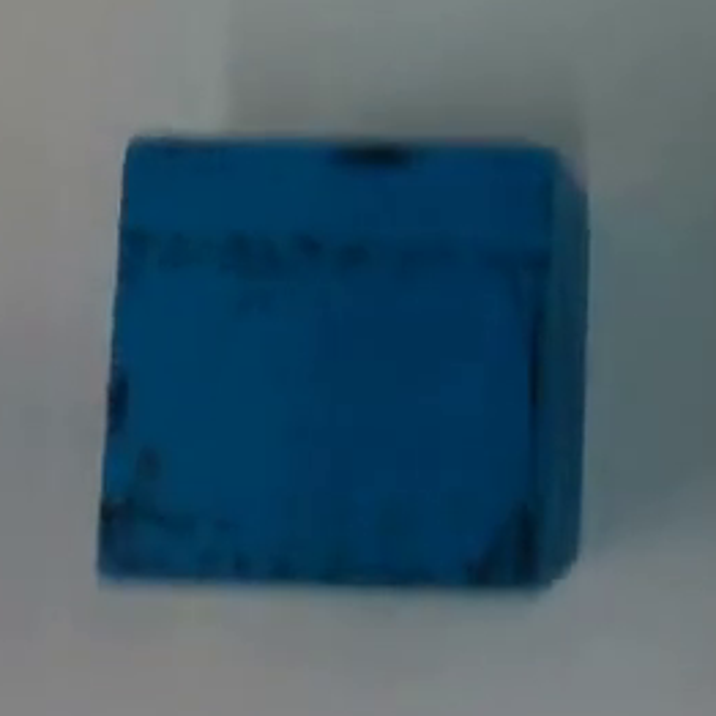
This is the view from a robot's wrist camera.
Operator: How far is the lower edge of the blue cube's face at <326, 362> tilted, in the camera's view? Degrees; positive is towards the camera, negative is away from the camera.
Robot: 5
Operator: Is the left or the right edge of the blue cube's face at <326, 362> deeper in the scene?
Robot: the left edge
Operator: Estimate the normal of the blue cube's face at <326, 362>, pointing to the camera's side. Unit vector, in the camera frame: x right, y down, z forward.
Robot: x=-0.25, y=-0.09, z=-0.97
